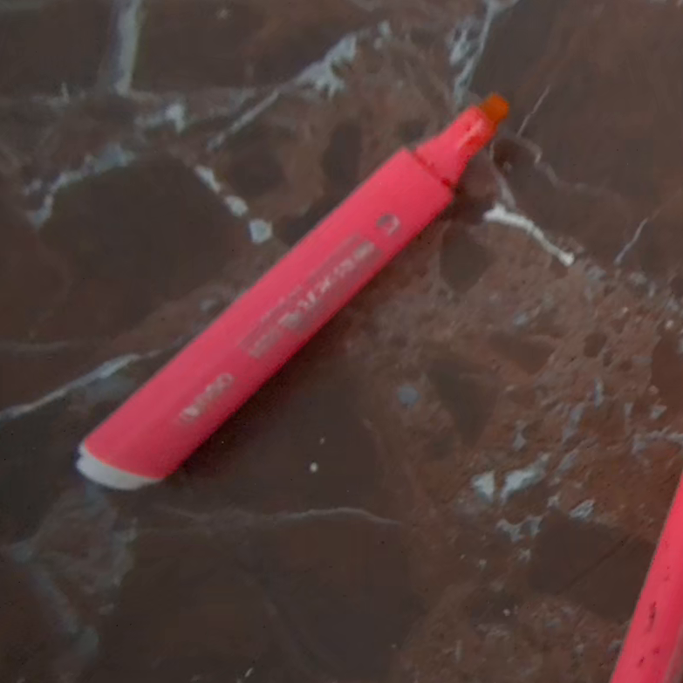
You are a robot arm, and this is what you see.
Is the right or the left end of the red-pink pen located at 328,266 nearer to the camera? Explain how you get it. Ends: right 503,99; left 101,484
Axis, left to right (right, down, forward): (0.63, -0.74, -0.24)
Result: The right end
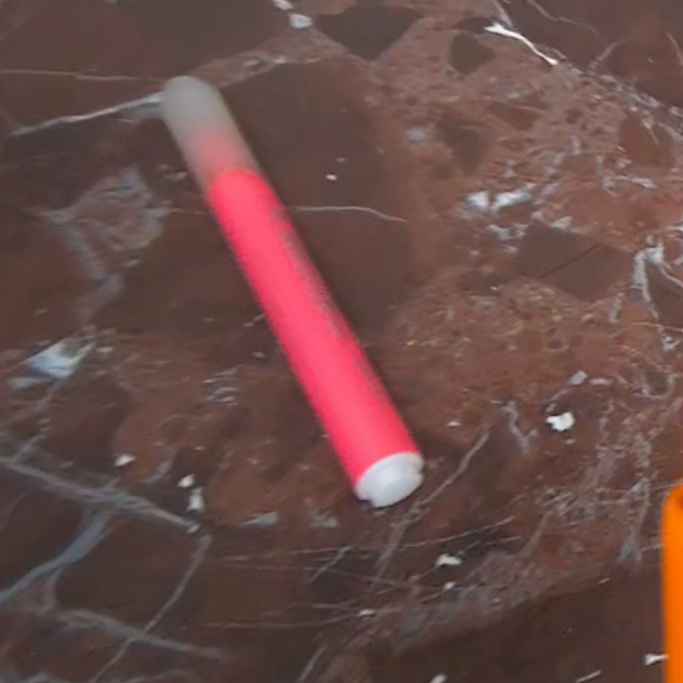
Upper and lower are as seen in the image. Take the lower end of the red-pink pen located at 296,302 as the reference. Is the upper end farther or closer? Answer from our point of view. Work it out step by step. Ends: upper 176,78; lower 402,498
Axis, lower to upper (right, down, forward): (-0.39, -0.75, 0.54)
Result: Farther
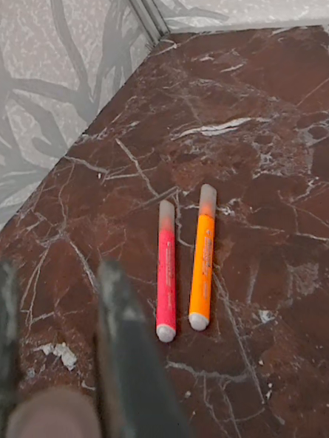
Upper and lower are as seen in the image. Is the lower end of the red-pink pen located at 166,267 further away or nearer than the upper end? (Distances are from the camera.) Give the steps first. Ends: lower 166,342; upper 167,200
Axis, upper to lower (right, down, forward): (-0.04, 0.70, -0.71)
Result: Nearer
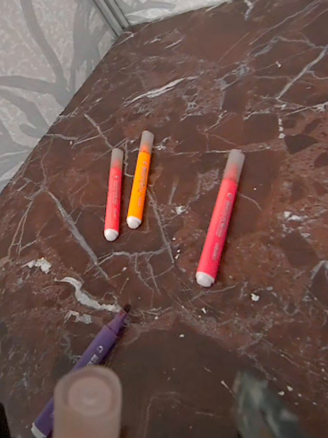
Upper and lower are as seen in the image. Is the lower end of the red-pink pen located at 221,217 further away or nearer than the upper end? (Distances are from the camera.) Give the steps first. Ends: lower 204,286; upper 238,150
Axis, upper to lower (right, down, forward): (-0.30, 0.82, -0.48)
Result: Nearer
